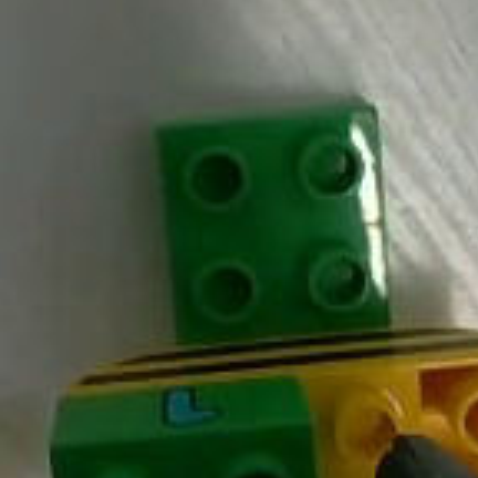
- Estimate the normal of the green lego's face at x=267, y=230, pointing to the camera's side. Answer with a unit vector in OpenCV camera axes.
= (0.03, 0.14, -0.99)
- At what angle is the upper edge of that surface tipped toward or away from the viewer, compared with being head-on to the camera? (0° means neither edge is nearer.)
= 8° toward
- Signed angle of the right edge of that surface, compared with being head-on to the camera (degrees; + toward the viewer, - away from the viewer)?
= -3
